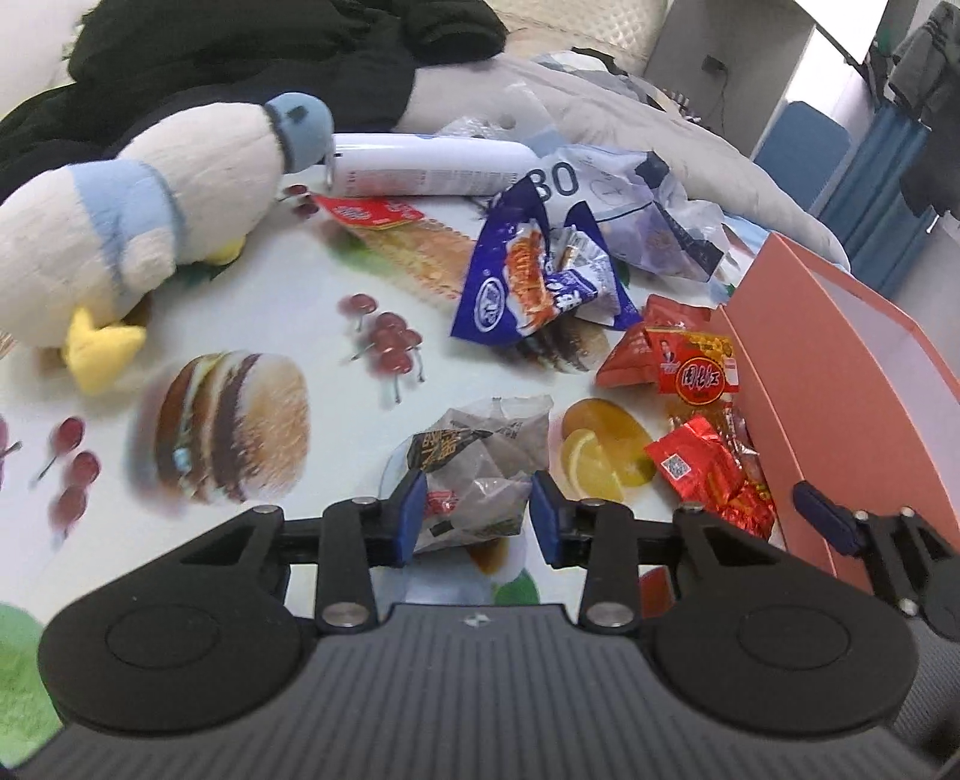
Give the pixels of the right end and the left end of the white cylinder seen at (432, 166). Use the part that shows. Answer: (537, 171) and (328, 168)
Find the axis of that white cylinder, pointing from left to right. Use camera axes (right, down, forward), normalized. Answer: (0.90, -0.17, 0.41)
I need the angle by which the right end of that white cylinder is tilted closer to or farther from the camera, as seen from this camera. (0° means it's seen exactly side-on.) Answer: Farther by 22°
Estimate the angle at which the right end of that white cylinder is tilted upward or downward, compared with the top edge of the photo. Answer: Down by 1°
